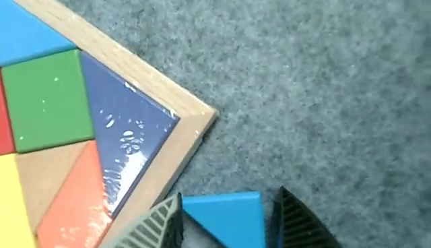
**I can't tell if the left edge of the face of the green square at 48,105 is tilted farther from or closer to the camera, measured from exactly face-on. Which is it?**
farther from the camera

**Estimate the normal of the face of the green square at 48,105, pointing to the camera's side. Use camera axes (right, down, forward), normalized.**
[-0.12, -0.02, -0.99]

